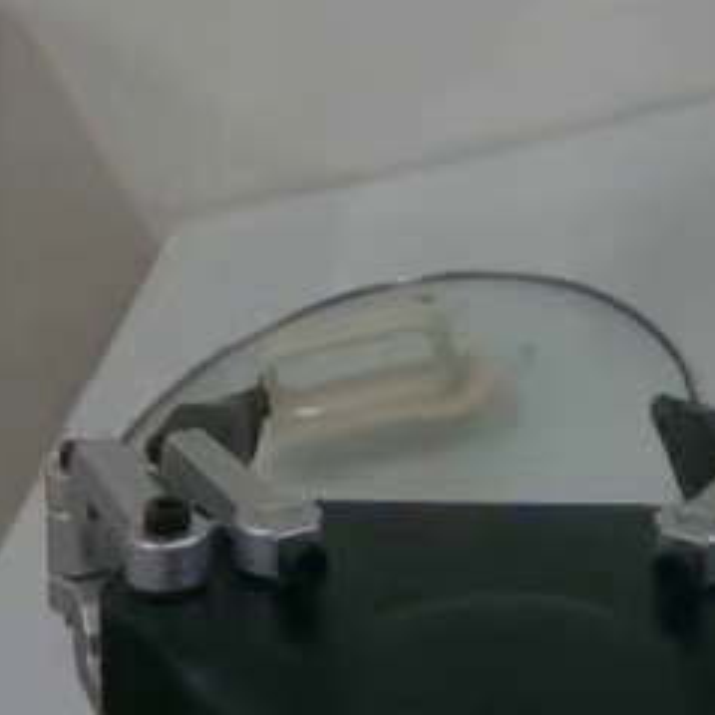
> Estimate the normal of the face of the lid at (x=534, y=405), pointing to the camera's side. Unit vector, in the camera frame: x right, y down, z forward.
(-0.28, -0.79, -0.55)
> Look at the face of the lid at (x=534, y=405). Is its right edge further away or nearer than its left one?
nearer
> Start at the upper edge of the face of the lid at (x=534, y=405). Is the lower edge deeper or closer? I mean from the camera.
closer
